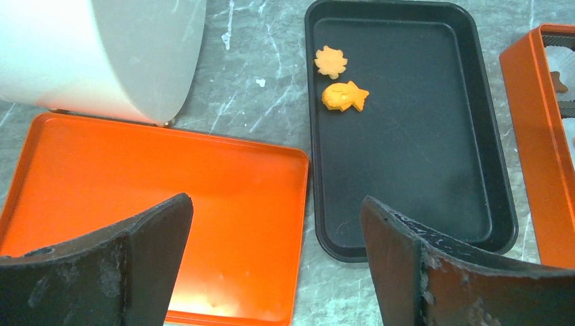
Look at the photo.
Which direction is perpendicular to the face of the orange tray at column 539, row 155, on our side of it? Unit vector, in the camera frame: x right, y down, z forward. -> [-1.00, -0.01, -0.05]
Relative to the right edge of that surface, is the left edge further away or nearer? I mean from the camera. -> Further away
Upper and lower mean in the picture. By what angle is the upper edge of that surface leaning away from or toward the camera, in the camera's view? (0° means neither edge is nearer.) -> Away by 1 degree
